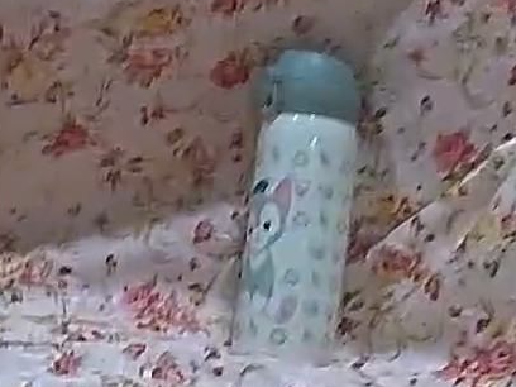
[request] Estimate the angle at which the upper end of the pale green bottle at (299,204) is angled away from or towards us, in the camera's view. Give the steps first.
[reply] Ends: upper (312,47); lower (281,360)
Axis, lower to upper (right, down, forward): [0.11, -0.99, 0.12]
Result: Away by 7°
